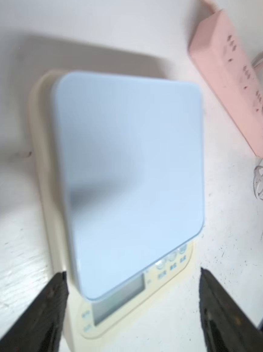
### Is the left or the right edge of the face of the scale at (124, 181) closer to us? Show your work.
Normal (right, down, forward): [0.61, 0.11, -0.78]
Result: Left

